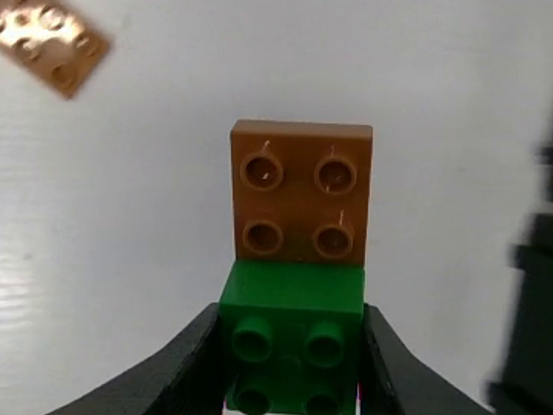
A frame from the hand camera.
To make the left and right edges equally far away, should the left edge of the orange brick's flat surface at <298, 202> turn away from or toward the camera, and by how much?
Turn it toward the camera by 3°
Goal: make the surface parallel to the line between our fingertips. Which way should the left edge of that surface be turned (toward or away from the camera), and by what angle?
0°
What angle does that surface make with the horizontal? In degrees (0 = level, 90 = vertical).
23°
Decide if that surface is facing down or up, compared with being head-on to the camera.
Down
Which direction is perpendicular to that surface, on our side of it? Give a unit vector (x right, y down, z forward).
[-0.08, 0.37, -0.92]
